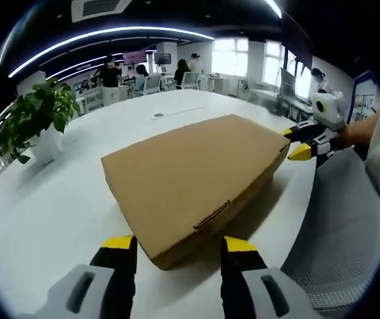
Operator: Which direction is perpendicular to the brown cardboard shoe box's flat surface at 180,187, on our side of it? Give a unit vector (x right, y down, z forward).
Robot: x=0.02, y=-0.79, z=-0.61
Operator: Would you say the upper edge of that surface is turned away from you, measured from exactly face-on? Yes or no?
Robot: yes
